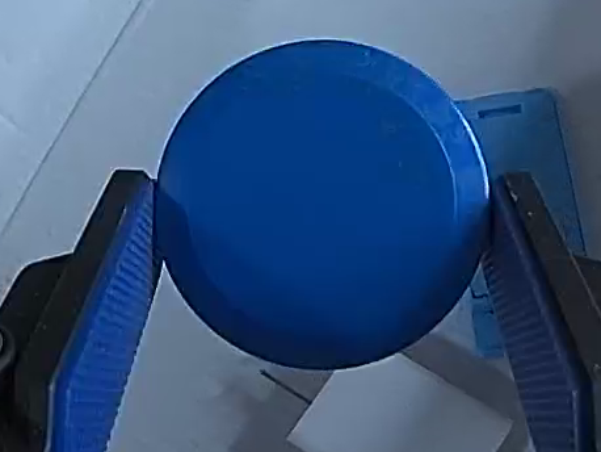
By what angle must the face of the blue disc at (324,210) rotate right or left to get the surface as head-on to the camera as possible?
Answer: turn it 4 degrees right
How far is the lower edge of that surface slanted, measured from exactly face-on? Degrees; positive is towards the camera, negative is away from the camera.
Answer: -6
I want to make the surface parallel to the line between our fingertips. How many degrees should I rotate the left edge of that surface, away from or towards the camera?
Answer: turn it 5 degrees towards the camera
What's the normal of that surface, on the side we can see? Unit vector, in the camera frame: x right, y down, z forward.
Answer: (-0.10, 0.12, -0.99)
